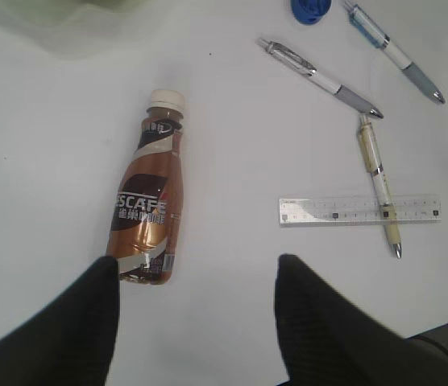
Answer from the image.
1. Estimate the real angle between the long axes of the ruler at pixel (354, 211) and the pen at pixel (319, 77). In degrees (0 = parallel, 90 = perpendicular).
32°
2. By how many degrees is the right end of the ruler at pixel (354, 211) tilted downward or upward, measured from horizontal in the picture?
1° up
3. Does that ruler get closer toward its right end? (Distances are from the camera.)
no
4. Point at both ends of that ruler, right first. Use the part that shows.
(440, 210) and (279, 212)
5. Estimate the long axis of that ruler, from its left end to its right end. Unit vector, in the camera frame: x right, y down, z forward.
(0.98, -0.01, 0.21)
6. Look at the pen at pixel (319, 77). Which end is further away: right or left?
right
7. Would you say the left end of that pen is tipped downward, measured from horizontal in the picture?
no
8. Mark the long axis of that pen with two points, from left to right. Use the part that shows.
(259, 38) and (381, 118)
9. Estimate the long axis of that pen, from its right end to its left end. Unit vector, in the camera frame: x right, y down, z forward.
(-0.84, -0.52, -0.16)
